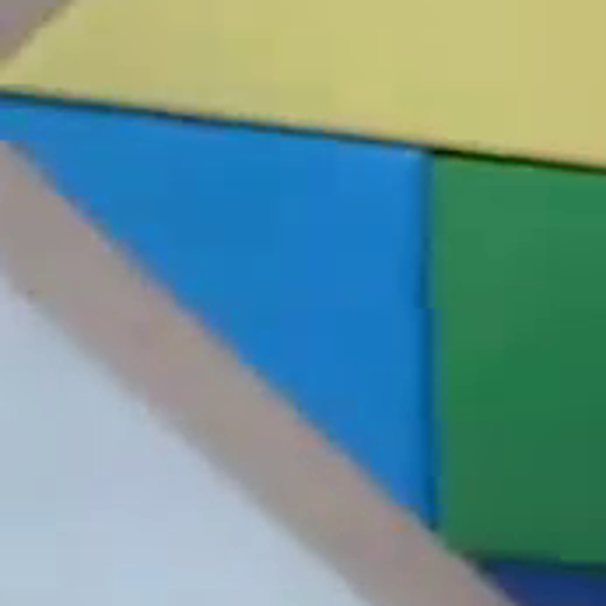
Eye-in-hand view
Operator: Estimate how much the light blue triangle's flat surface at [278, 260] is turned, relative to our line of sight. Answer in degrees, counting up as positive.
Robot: -24
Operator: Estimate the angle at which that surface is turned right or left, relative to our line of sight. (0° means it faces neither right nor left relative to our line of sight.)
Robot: Left by 28°.
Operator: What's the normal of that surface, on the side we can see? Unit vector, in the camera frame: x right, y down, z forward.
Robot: [-0.43, 0.38, -0.82]
